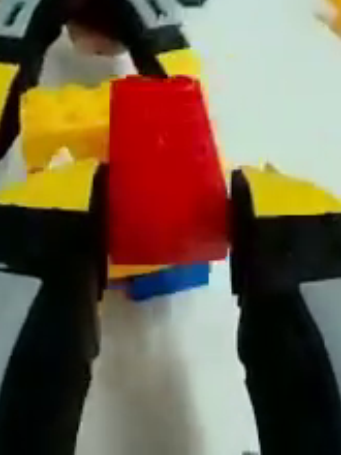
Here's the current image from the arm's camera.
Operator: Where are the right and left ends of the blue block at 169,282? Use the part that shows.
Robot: 211,271 and 126,292
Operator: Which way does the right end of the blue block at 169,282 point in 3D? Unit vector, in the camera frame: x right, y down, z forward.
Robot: x=0.95, y=-0.24, z=0.19
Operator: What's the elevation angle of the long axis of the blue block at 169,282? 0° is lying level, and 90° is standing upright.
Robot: 3°
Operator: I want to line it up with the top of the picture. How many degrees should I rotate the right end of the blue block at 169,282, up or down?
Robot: turn it 14° down
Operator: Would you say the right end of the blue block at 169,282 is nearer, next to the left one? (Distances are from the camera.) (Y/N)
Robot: N
